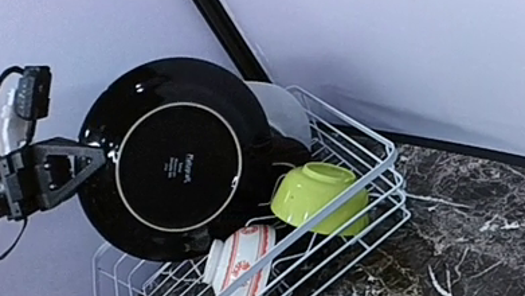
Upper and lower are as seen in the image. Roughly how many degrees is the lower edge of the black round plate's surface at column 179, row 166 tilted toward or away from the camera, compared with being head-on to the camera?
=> Away by 6°
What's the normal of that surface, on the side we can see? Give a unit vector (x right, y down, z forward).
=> x=0.28, y=0.08, z=-0.96
